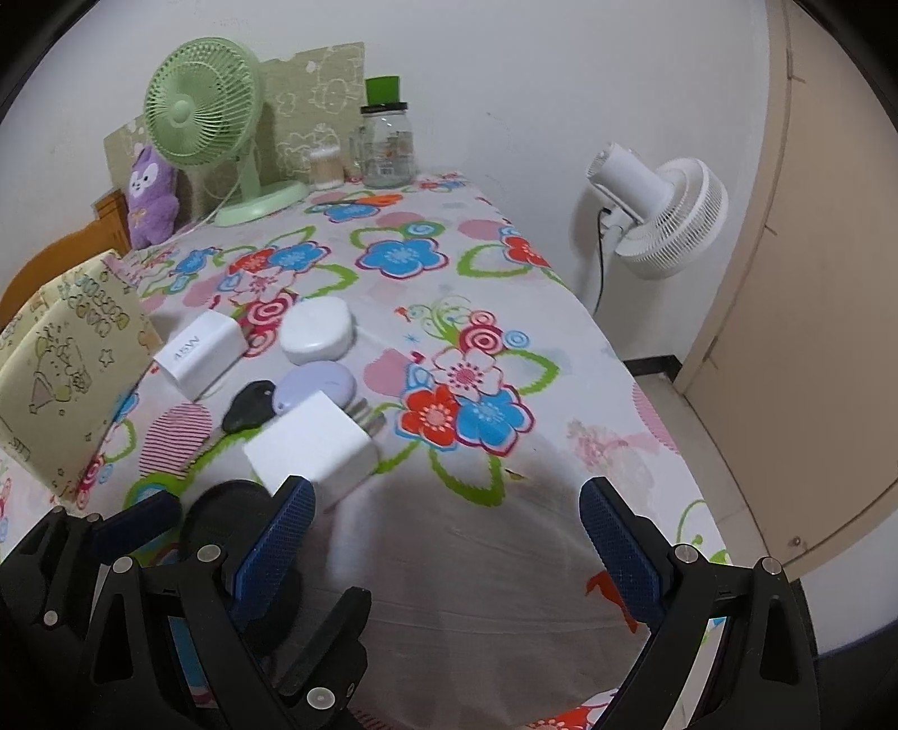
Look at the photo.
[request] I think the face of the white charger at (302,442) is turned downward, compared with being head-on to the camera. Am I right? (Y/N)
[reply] N
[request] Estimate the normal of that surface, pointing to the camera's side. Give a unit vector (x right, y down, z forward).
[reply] [0.00, -0.72, -0.70]
